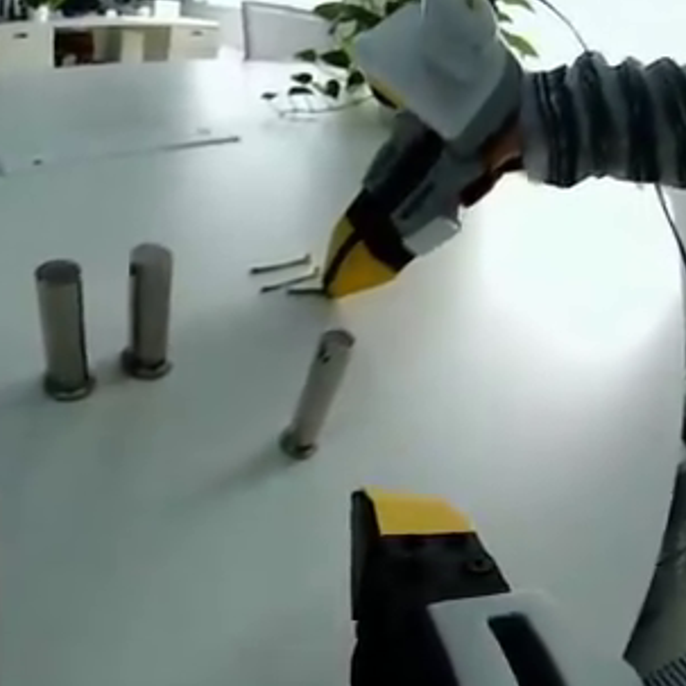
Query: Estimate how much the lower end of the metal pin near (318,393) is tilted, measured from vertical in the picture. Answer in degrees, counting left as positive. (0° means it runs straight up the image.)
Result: 21
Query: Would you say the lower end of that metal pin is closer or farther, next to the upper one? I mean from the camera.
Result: farther
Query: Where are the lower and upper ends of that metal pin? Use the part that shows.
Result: (293,456) and (342,330)
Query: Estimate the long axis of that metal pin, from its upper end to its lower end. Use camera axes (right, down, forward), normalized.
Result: [-0.27, 0.74, 0.61]
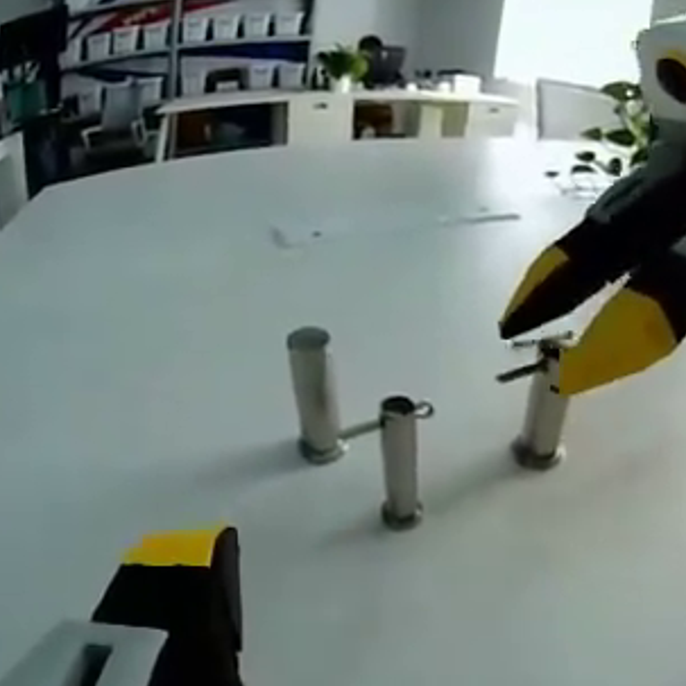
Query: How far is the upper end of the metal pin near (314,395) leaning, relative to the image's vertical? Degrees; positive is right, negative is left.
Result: -7
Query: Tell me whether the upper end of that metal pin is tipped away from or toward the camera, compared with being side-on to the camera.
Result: toward the camera
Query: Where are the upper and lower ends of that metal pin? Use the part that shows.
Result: (307,326) and (324,463)
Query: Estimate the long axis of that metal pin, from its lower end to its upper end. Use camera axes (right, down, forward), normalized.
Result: [-0.04, -0.84, -0.53]
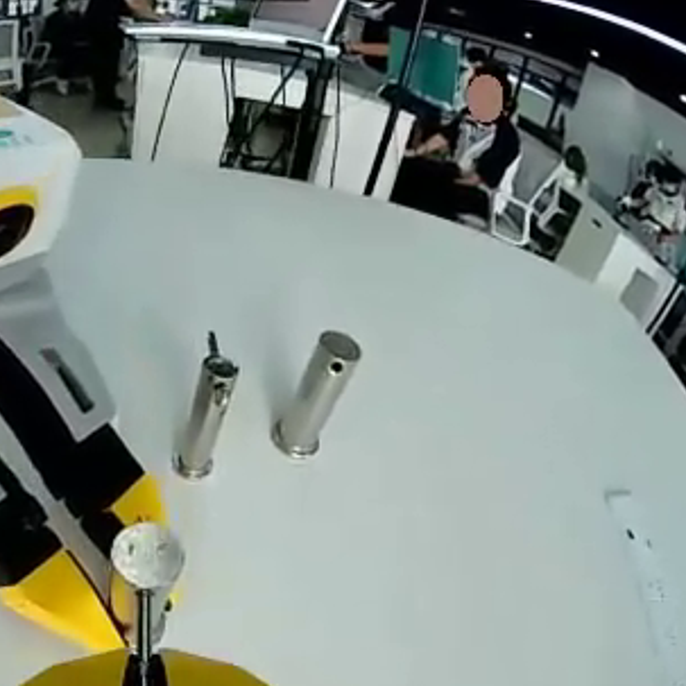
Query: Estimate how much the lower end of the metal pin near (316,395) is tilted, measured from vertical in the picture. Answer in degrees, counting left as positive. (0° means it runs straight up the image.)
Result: 26
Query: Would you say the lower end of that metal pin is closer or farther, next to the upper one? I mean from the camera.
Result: farther
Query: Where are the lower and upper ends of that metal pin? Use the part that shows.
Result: (286,454) and (345,334)
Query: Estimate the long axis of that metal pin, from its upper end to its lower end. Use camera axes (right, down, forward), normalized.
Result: [-0.37, 0.76, 0.53]
